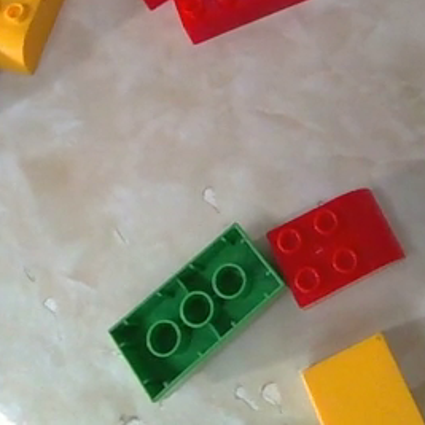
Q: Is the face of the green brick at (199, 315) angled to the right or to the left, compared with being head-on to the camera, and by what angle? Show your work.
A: Normal (right, down, forward): (-0.20, -0.17, -0.96)
Result: Left by 13°.
